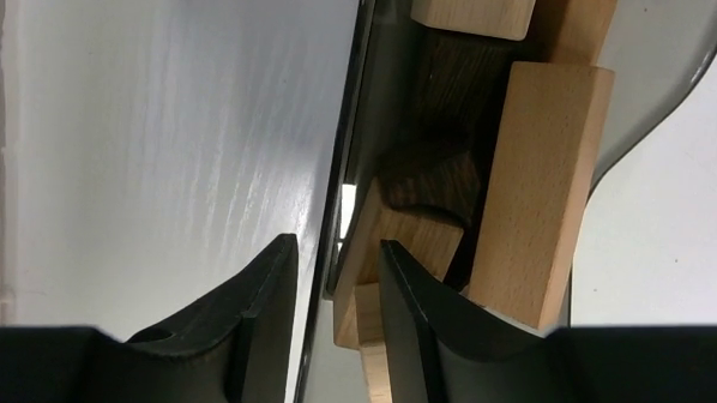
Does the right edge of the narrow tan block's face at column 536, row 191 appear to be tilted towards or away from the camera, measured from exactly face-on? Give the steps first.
Normal (right, down, forward): x=-0.76, y=0.05, z=-0.65
Result: Towards.
